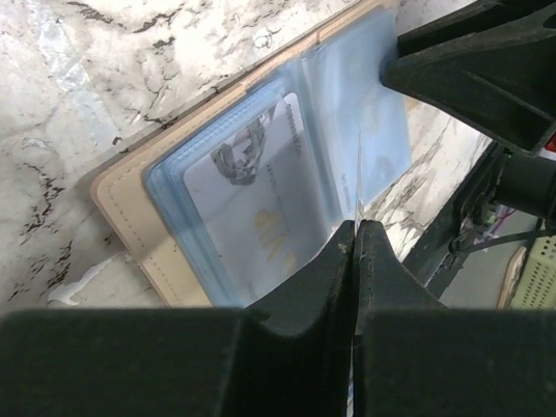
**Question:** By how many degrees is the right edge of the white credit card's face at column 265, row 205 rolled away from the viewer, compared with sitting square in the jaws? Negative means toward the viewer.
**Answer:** 56

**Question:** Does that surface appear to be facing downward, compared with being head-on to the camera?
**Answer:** yes

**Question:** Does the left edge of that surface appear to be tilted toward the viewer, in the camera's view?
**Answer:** yes

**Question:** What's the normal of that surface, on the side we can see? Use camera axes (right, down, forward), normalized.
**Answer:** [0.71, 0.37, -0.60]

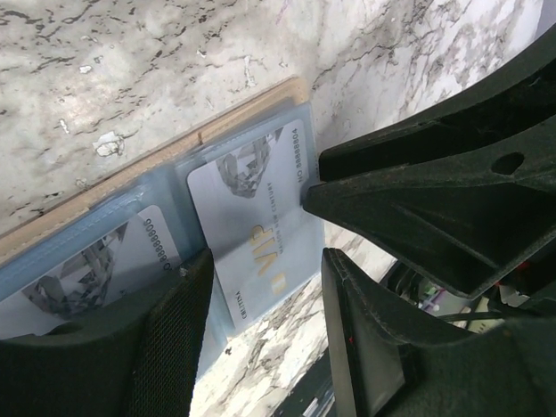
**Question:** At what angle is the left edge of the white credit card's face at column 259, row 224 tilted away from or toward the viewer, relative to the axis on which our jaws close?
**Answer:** toward by 44 deg

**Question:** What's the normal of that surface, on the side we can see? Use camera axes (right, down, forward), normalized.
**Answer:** [0.69, 0.33, -0.64]

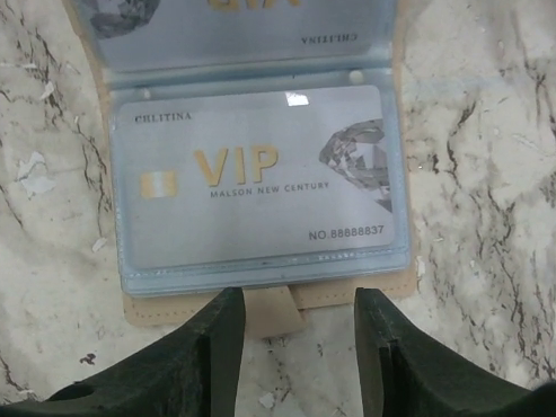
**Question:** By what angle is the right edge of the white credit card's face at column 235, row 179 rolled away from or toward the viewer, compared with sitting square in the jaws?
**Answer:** away by 5 deg

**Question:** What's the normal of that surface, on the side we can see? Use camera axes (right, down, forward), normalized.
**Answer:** [0.01, 0.03, -1.00]

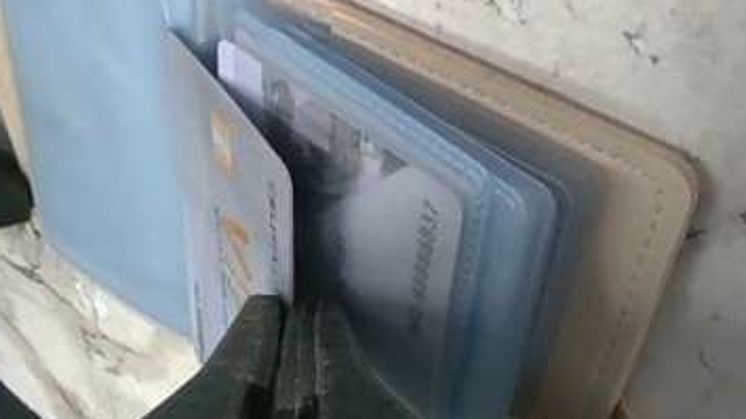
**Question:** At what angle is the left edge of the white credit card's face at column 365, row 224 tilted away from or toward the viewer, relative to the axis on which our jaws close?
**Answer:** away by 47 deg

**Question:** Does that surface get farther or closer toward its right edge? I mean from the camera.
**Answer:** closer

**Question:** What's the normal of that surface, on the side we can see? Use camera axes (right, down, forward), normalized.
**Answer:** [-0.70, 0.30, -0.65]

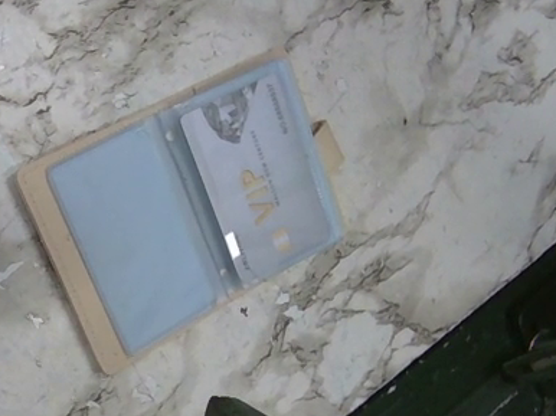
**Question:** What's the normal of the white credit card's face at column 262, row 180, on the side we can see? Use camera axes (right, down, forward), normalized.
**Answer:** [0.53, -0.02, -0.85]

